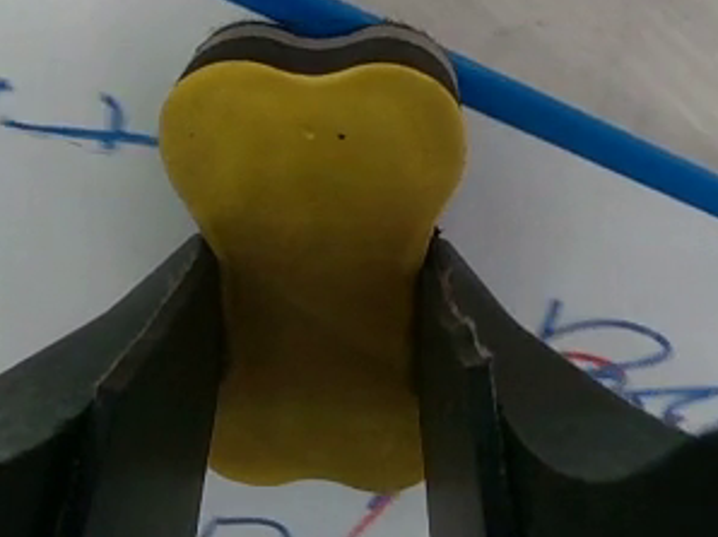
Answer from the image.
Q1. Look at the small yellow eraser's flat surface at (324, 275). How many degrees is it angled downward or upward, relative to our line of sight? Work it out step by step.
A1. Normal (right, down, forward): [-0.01, 0.59, -0.81]
Result: 36° downward.

